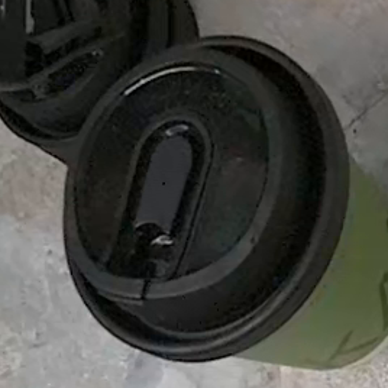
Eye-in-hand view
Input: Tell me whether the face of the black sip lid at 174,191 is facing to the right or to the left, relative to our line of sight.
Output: left
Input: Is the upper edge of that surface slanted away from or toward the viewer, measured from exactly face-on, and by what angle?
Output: 24 degrees away
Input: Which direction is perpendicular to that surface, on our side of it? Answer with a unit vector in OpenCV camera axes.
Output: (-0.47, -0.35, -0.81)
